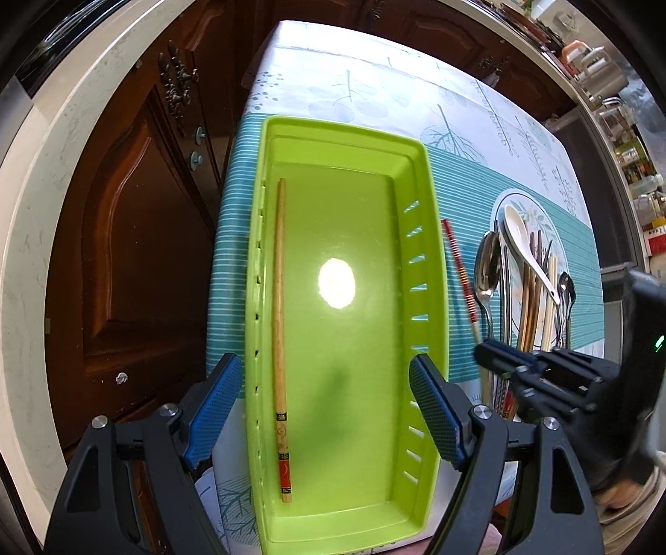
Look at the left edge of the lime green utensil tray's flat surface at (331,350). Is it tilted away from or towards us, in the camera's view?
Towards.
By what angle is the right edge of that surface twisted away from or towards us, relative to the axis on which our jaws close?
Away by 12°.
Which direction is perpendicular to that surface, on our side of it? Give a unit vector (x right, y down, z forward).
(0.25, -0.17, -0.95)
